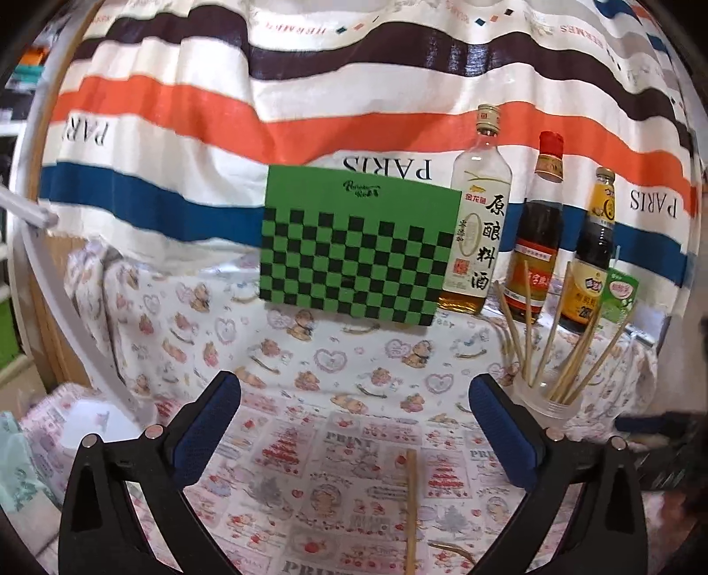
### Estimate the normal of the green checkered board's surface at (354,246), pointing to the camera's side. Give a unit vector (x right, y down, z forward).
[-0.07, 0.32, -0.94]

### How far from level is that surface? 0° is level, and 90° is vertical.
86 deg.

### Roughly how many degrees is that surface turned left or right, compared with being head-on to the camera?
4 deg left.

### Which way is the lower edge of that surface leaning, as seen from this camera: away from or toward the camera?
Away.

